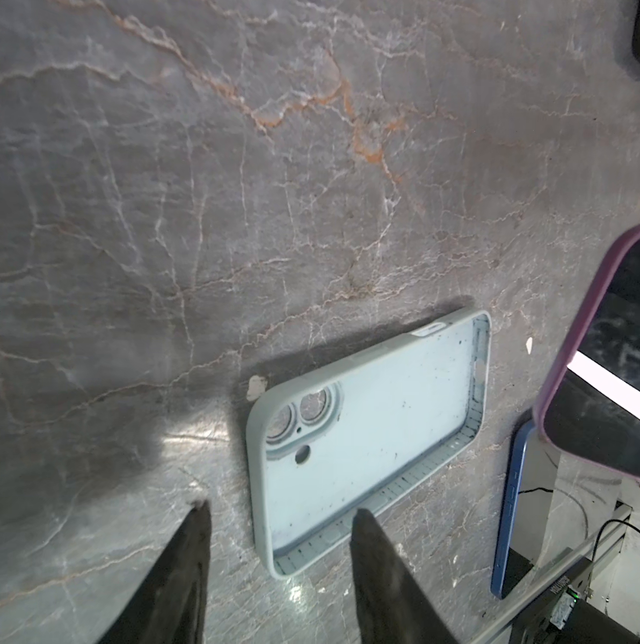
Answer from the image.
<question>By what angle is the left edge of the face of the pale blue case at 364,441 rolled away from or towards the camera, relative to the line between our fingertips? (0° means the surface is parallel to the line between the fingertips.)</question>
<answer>towards the camera by 32°</answer>
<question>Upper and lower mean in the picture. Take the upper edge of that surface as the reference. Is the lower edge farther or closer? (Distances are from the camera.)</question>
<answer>farther</answer>
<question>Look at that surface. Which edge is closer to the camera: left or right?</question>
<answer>the left edge</answer>
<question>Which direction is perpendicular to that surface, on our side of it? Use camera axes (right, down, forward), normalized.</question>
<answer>(0.64, 0.20, -0.74)</answer>
